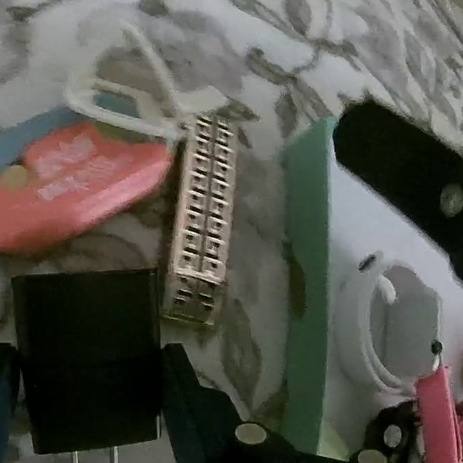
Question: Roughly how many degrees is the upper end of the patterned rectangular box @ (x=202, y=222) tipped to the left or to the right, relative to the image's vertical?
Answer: Right by 8°

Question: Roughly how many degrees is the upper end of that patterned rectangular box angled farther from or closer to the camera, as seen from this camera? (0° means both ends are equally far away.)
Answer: Farther by 22°

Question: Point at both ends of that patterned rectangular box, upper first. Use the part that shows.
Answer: (x=216, y=114) and (x=184, y=329)

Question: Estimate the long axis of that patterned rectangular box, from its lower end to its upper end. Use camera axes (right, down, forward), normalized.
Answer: [0.12, -0.93, 0.34]

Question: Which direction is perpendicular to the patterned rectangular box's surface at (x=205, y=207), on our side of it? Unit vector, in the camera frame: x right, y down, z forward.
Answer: [0.53, -0.23, -0.82]

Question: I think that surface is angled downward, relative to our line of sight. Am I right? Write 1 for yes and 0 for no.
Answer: 0

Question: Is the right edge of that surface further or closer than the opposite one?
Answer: Further

